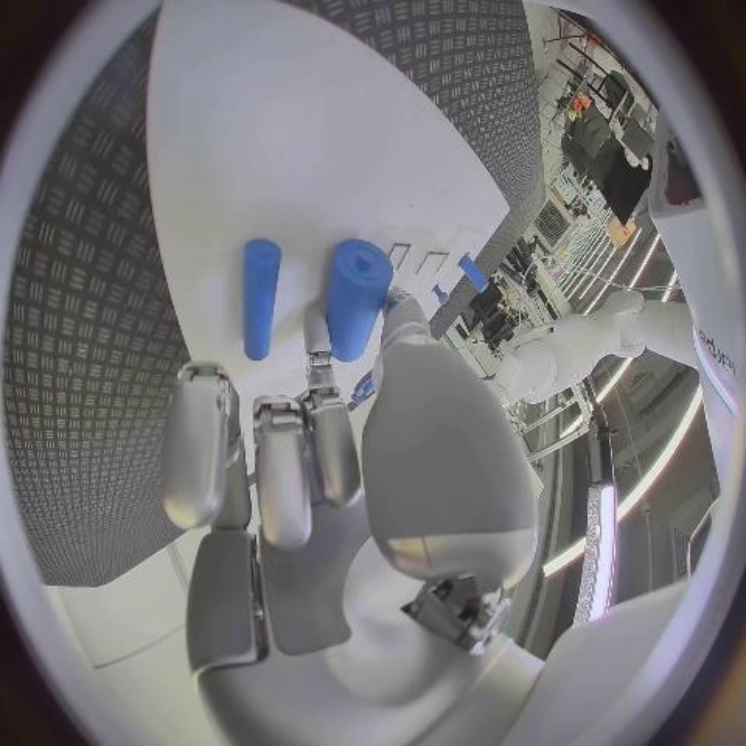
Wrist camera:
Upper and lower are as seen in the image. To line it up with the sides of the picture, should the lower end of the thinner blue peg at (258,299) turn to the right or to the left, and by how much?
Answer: turn it right by 4°
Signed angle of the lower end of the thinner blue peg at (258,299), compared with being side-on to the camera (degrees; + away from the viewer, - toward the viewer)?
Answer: 42
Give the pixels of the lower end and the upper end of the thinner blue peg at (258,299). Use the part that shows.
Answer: (256,359) and (264,239)
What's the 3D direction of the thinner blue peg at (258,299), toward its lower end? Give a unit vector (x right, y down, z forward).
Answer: x=-0.43, y=0.58, z=0.70
